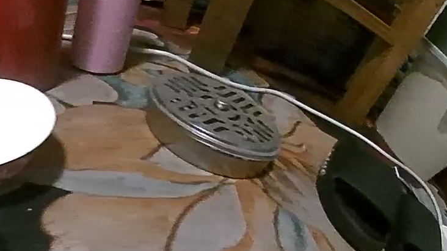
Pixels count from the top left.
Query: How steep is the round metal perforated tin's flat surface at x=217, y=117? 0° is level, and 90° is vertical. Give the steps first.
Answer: Normal (right, down, forward): [0.41, -0.79, -0.45]
Up: [0.43, -0.77, -0.47]
Result: 2 degrees
